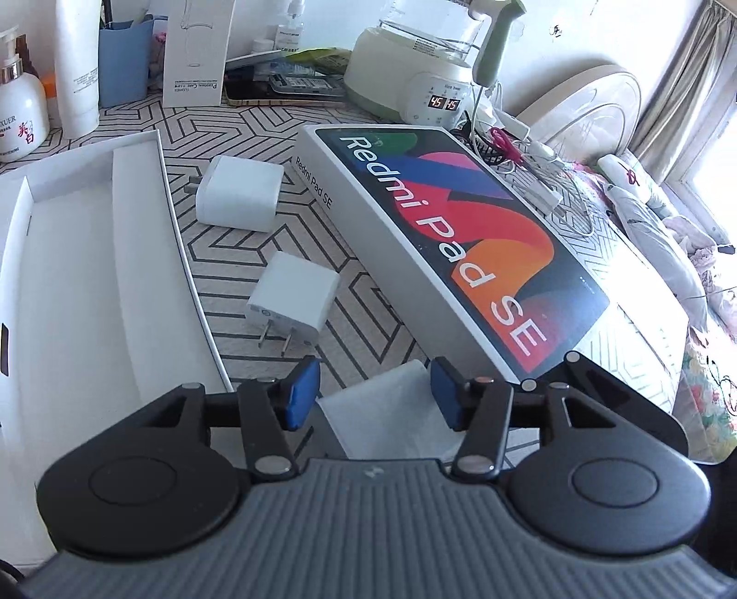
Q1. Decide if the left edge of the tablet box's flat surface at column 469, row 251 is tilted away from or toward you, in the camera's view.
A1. toward

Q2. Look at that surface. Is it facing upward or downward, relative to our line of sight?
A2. up

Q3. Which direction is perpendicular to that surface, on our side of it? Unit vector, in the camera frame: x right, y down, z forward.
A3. [0.29, -0.58, -0.76]

